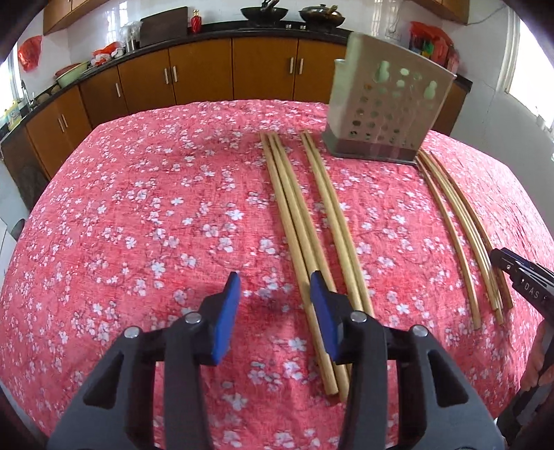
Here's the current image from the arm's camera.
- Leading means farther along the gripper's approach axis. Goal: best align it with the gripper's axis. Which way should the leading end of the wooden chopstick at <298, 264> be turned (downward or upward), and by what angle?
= turn it downward by 38 degrees
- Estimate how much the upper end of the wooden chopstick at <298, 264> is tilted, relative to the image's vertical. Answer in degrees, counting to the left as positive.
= 15
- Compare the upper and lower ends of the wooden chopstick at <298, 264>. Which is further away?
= the upper end
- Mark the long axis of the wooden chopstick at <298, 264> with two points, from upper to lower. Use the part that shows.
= <262, 132> and <331, 395>
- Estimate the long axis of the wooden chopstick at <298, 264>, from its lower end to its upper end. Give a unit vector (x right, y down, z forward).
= (-0.19, -0.79, 0.58)
